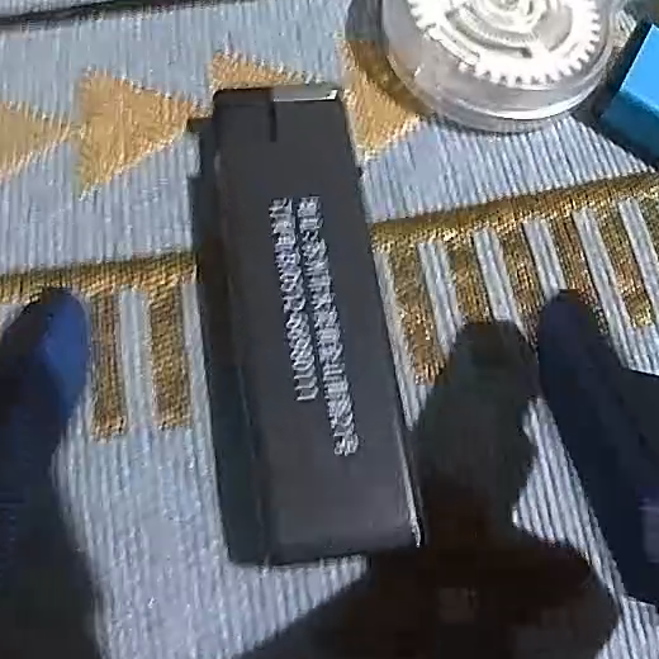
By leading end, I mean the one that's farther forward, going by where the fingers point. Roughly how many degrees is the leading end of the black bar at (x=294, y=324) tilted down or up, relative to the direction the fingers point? 43 degrees up
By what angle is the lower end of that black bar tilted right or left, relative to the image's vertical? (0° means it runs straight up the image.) 7 degrees right
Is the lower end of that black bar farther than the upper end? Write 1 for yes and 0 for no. 0
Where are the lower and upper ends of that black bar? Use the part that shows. (x=327, y=563) and (x=264, y=83)
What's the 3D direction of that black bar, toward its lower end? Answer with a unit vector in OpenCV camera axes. [0.14, 0.96, -0.24]
